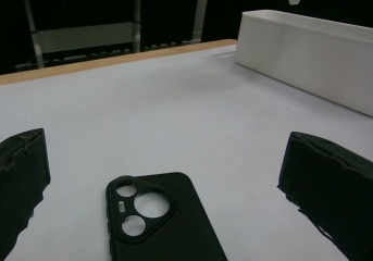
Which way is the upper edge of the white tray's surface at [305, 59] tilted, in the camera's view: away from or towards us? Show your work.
Normal (right, down, forward): (-0.75, 0.34, -0.57)
Result: towards us
